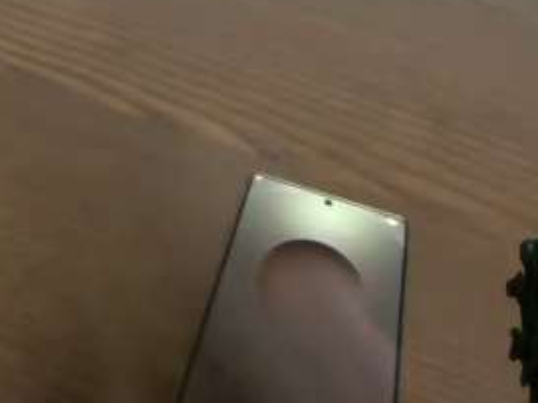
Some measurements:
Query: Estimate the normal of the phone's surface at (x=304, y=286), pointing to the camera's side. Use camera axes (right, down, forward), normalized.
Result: (0.16, -0.56, -0.81)
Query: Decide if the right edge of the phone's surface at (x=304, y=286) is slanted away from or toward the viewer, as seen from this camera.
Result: Away
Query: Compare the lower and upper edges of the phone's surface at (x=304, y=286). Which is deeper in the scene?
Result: Upper
